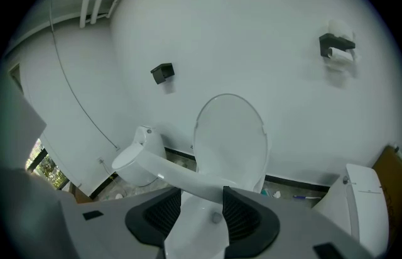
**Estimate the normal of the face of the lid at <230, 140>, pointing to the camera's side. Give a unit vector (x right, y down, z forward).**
[-0.55, 0.28, -0.79]

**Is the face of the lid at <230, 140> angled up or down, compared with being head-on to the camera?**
down

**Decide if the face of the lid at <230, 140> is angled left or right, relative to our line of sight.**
left

